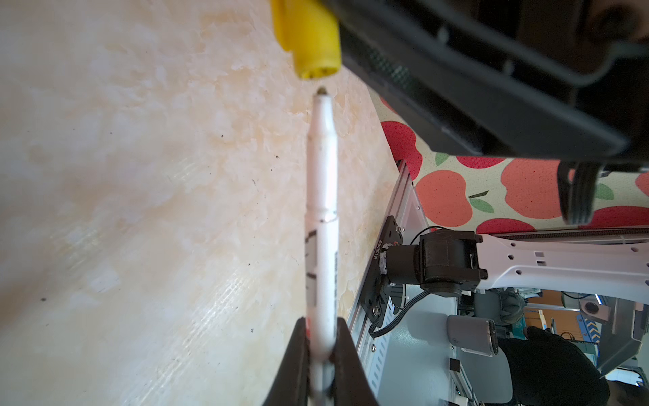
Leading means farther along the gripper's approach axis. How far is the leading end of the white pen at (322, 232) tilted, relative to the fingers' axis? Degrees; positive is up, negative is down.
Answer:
76
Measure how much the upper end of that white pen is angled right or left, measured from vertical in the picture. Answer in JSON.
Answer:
{"direction": "right", "degrees": 1}
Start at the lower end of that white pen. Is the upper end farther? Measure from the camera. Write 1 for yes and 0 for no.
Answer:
0
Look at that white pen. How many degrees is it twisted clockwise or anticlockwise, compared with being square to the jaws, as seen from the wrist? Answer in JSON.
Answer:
{"direction": "none", "degrees": 0}
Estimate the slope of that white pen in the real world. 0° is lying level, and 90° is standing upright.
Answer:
17°
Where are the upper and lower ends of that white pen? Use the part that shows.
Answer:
(323, 87) and (320, 404)
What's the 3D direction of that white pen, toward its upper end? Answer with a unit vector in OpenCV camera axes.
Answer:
x=0.01, y=-0.97, z=-0.23
